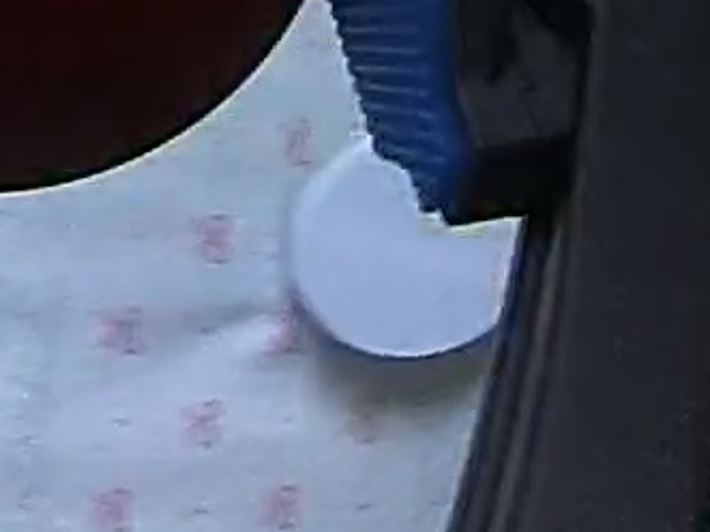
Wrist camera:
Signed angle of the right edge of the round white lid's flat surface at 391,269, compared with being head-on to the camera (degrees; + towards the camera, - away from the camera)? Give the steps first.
Normal (right, down, forward): x=0.17, y=0.15, z=-0.97
Result: -12
